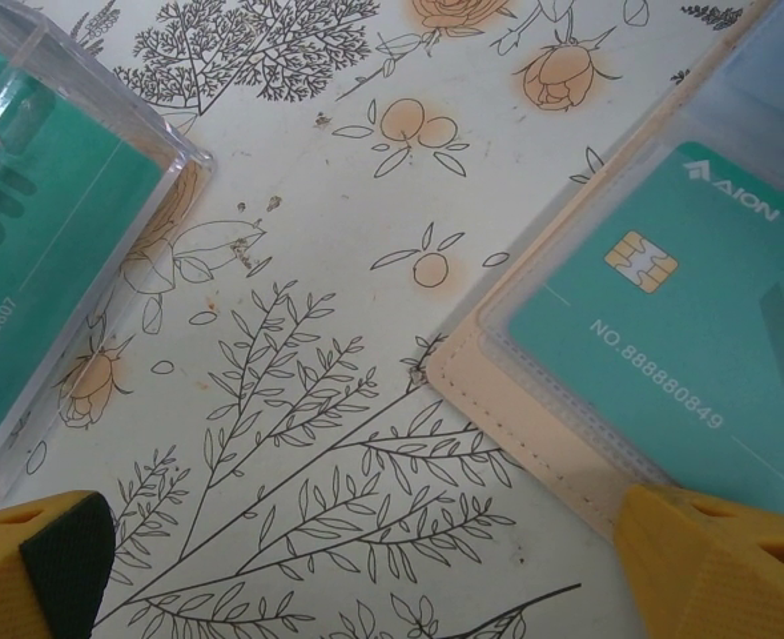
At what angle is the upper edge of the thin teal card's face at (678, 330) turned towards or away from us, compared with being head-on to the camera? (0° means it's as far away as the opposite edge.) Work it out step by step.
Normal (right, down, forward): (-0.20, -0.28, -0.94)
Result: 16 degrees away from us
